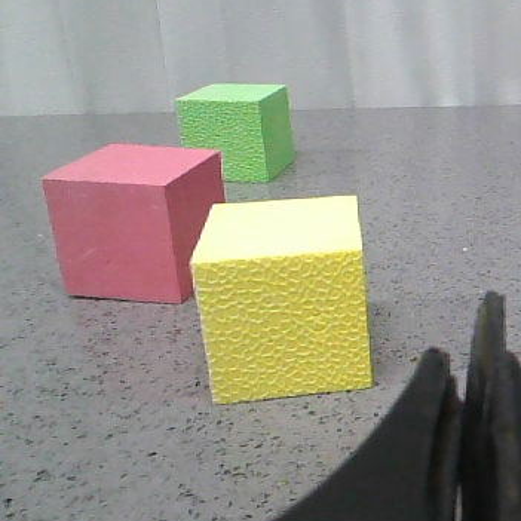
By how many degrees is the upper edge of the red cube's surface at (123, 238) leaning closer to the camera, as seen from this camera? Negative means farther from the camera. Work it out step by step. Normal (right, down, forward): (-0.37, 0.41, -0.84)
Result: 26
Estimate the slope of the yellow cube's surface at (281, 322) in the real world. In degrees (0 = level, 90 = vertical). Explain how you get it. Normal (right, down, forward): (-0.06, 0.39, -0.92)
Up: (-0.12, -0.91, -0.39)
Result: 90°
